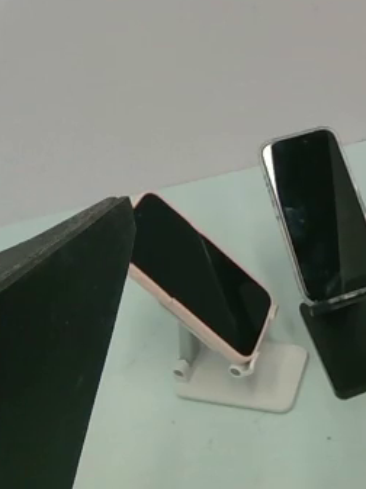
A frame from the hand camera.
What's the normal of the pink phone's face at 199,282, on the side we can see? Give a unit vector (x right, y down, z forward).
x=0.59, y=-0.45, z=-0.67
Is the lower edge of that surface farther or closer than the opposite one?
closer
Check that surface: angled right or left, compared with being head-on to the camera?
right
